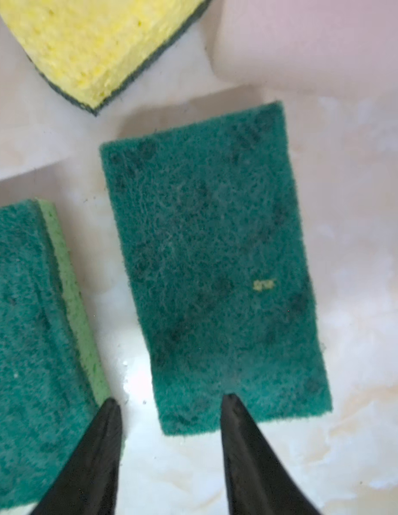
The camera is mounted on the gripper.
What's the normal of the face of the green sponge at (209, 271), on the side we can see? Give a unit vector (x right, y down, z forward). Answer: (0.05, 0.13, -0.99)
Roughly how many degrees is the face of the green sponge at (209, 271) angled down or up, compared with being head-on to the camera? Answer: 10 degrees down
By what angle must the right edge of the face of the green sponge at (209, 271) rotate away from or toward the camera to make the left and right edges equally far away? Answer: Turn it 5 degrees toward the camera
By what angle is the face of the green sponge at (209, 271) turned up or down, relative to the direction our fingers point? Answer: 20 degrees up
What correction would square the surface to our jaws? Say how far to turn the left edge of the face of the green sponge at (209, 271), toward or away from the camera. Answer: Turn it 2 degrees toward the camera
